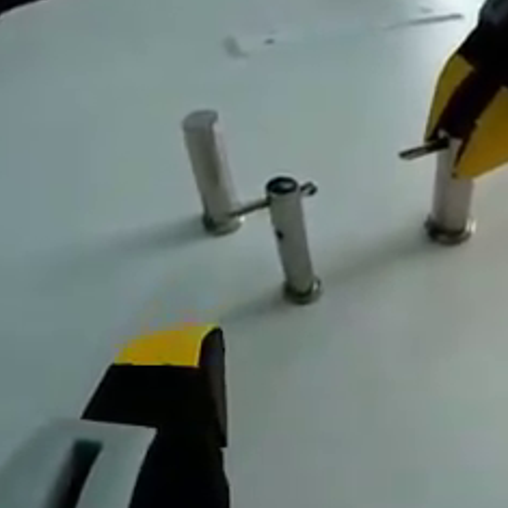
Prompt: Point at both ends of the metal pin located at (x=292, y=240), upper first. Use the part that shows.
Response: (x=282, y=177) and (x=304, y=302)

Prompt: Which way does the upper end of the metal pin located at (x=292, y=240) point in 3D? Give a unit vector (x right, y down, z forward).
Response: x=-0.17, y=-0.69, z=-0.71

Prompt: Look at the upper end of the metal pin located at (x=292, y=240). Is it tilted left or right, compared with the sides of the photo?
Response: left

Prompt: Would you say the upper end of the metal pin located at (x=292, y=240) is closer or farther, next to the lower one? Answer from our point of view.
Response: closer

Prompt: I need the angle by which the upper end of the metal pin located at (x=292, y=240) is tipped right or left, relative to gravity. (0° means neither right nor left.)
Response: 0 degrees

